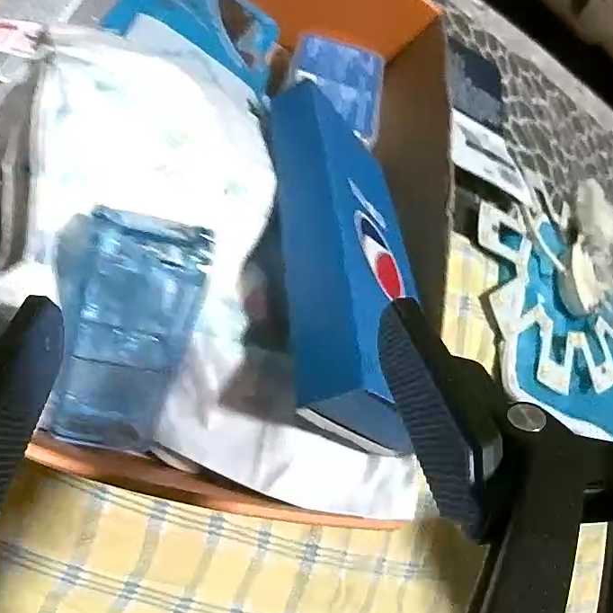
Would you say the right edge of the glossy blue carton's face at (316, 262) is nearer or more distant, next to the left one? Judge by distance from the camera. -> Nearer.
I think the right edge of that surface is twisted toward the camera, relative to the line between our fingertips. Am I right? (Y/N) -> Y
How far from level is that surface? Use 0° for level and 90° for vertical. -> 63 deg.
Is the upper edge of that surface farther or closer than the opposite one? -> Farther.
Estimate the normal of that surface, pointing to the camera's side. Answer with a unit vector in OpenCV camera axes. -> [-0.46, -0.44, -0.77]
